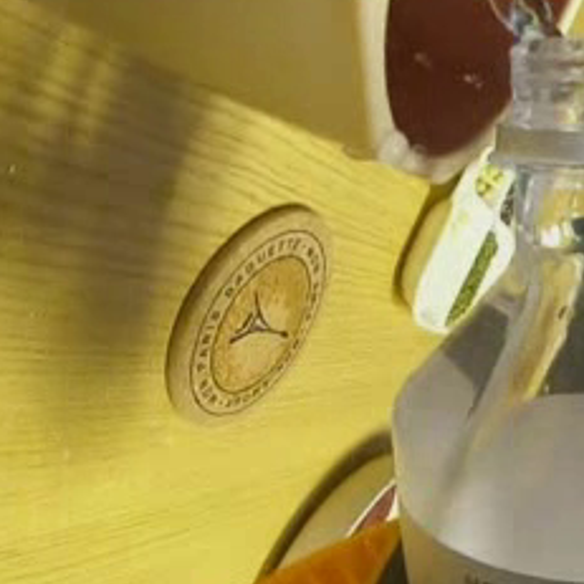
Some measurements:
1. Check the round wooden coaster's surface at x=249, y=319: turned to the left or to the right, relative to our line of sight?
to the right
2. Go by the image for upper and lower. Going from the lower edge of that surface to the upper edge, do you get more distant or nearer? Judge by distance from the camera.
nearer
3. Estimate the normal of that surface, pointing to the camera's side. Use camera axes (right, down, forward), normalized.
x=0.80, y=0.34, z=-0.49
